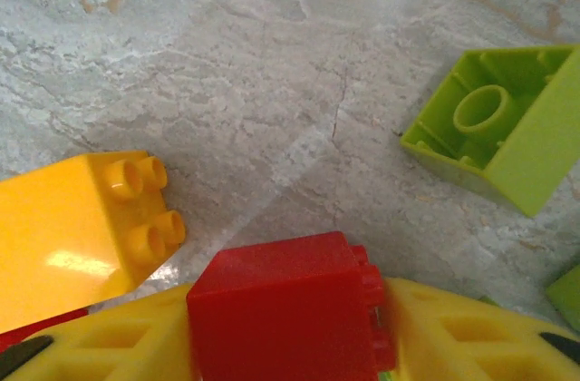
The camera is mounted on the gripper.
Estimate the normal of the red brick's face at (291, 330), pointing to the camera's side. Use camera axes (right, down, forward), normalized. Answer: (0.03, 0.13, -0.99)
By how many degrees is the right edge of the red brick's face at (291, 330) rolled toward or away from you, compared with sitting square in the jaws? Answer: 2 degrees away
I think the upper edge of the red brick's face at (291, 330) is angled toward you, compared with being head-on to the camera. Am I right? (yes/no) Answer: Yes
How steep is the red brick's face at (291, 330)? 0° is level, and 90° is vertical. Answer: 3 degrees
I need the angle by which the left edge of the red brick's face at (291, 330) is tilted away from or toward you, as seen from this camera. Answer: 2 degrees toward
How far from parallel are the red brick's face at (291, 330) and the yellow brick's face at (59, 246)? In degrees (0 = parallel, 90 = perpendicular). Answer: 2 degrees
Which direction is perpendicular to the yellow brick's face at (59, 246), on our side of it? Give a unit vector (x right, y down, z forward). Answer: (-0.01, 0.12, -0.99)
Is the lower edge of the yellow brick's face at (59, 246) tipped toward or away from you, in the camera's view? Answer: Away
